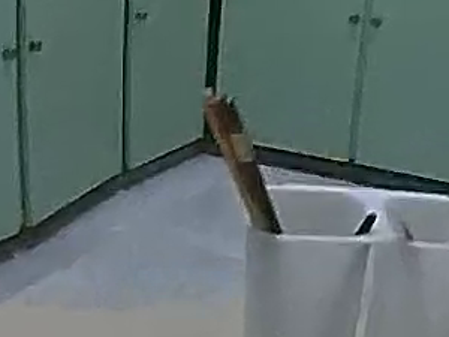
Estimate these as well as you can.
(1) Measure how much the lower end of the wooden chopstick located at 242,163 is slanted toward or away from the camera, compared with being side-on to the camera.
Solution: 42° away from the camera
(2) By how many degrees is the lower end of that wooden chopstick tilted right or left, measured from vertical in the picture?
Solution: 22° right
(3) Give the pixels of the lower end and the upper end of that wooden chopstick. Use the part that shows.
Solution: 272,236 and 212,91
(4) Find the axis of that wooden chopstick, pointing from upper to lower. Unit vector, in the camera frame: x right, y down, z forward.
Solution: x=0.30, y=0.68, z=0.67
